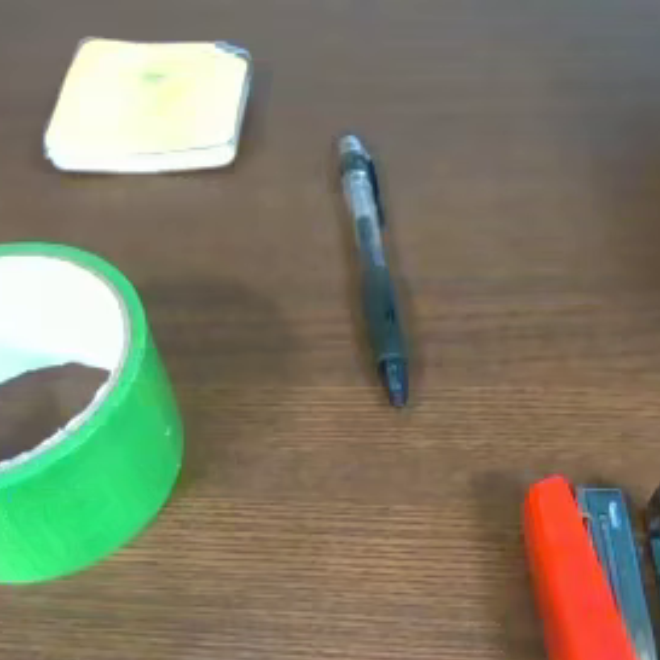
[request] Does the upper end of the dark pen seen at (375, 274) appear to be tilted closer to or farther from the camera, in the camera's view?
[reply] farther
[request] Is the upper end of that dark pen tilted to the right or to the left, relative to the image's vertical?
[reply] left
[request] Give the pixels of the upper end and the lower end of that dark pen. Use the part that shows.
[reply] (352, 134) and (397, 407)
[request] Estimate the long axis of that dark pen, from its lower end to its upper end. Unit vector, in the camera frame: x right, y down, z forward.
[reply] [-0.08, -0.73, 0.68]
